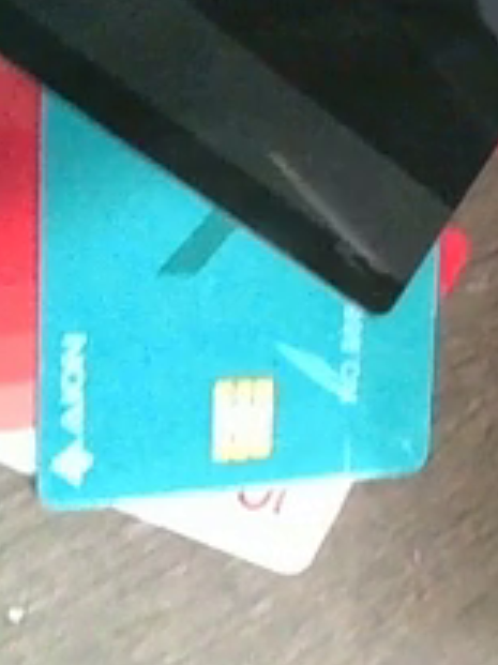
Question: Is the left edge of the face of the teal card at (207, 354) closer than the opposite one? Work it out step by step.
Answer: Normal (right, down, forward): x=0.33, y=0.16, z=-0.93
Result: Yep.

